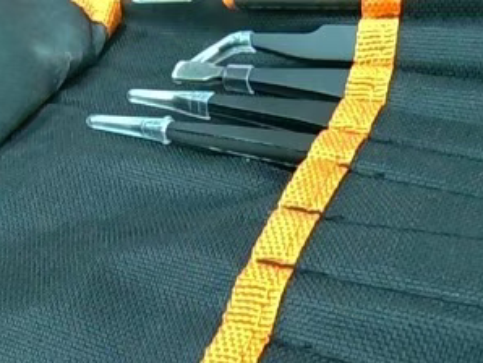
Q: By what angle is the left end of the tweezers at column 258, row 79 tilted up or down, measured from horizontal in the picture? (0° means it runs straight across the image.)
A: 5 degrees up
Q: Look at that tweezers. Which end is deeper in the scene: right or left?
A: Left
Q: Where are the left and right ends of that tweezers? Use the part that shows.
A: column 172, row 72 and column 346, row 87
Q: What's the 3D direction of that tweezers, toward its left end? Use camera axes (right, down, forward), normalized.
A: x=-0.90, y=-0.15, z=0.41
